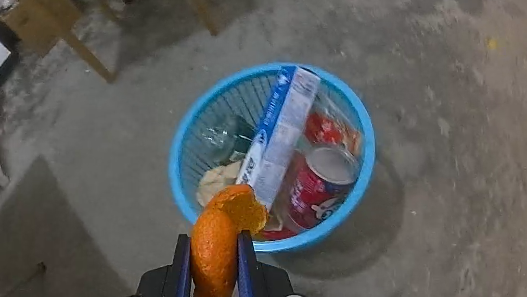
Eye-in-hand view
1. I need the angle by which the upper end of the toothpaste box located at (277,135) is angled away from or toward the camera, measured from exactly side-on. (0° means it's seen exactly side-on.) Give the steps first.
Ends: upper (302,68); lower (249,201)
Axis, lower to upper (right, down, forward): [0.37, -0.92, -0.12]
Result: 4 deg toward.
